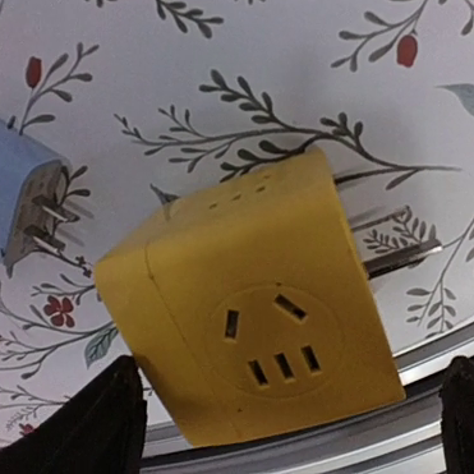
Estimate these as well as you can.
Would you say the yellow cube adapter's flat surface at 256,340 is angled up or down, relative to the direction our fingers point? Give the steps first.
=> Normal (right, down, forward): [-0.13, 0.29, -0.95]
Fingers: [0.11, -0.57, 0.81]
Result: up
